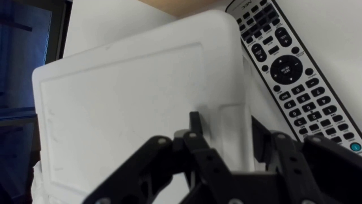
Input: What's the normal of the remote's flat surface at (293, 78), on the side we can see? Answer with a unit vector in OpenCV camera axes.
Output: (-0.57, 0.06, -0.82)
